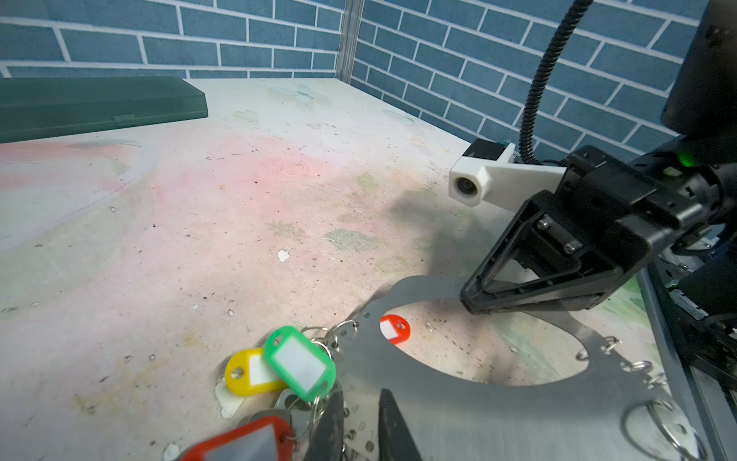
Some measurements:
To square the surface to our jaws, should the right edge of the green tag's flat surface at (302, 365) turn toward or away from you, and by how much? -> Turn it toward me by 8 deg.
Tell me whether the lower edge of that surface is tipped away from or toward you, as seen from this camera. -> Toward.
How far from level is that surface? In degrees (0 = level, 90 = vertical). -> 13 deg.
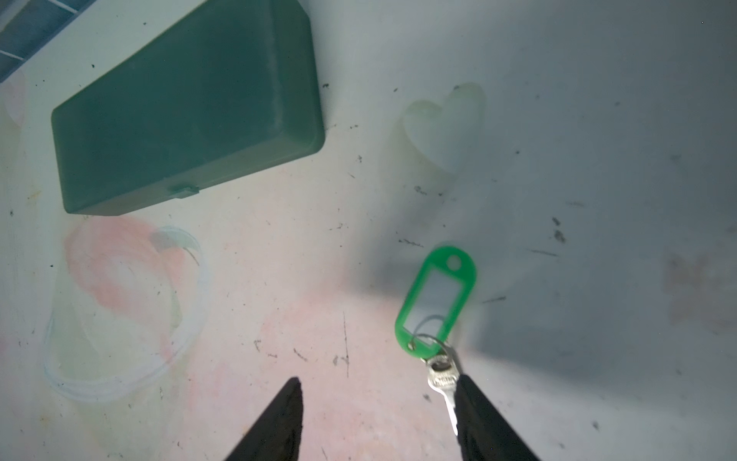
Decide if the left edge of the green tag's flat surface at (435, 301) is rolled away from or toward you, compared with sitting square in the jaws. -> Away.
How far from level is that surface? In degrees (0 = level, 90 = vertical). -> 1 deg.
